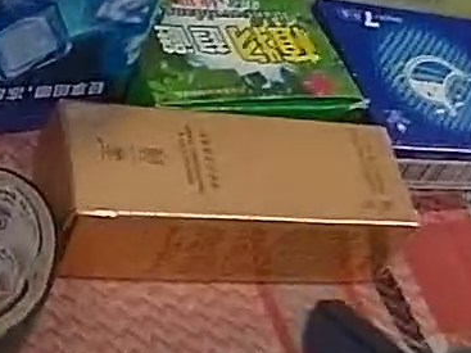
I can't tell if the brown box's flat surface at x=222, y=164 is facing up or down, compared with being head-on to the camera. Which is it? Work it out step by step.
Normal (right, down, forward): (0.35, -0.60, -0.72)
Result: up
